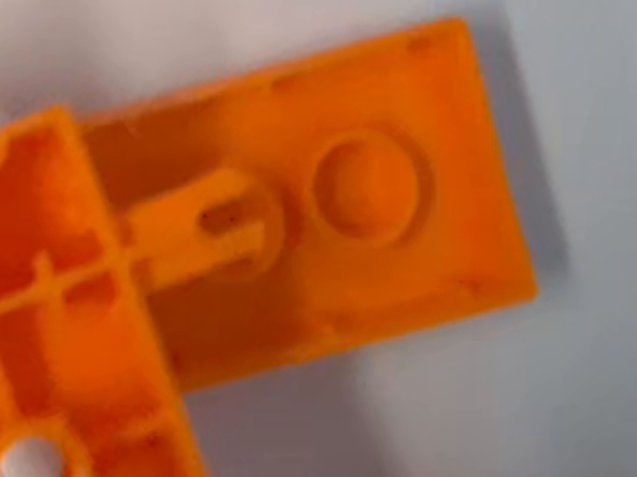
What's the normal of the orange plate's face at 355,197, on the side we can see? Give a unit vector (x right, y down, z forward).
(0.33, 0.08, -0.94)
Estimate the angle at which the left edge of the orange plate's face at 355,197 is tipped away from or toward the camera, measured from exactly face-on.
Toward by 21°
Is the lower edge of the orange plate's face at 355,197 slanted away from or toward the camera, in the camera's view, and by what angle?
Away by 3°
